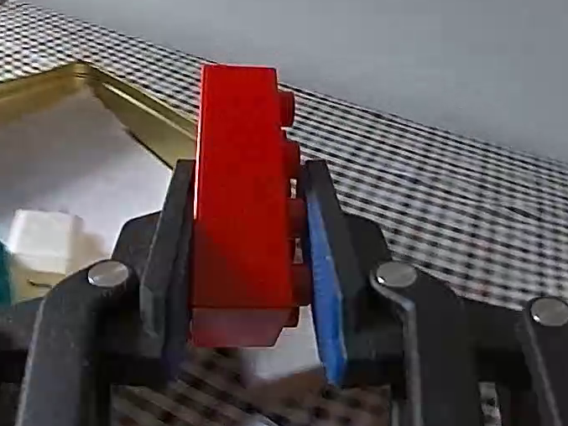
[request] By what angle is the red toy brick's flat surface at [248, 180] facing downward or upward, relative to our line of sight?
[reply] 30 deg upward.
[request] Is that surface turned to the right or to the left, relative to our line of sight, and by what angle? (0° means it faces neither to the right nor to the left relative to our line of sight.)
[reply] 3 deg to the right.
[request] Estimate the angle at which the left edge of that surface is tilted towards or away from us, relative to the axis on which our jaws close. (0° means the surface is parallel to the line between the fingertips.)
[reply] 2 deg towards us.
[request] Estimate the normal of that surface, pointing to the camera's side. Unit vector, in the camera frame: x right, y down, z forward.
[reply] x=0.10, y=-0.45, z=-0.89
